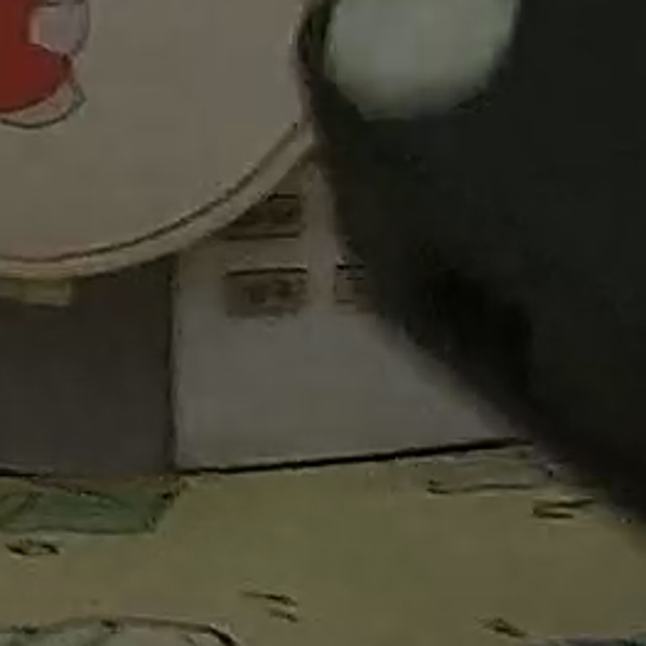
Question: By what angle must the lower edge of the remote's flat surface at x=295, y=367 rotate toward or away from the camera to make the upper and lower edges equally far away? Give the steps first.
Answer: Normal (right, down, forward): [0.18, 0.08, -0.98]
Result: Turn it toward the camera by 7 deg

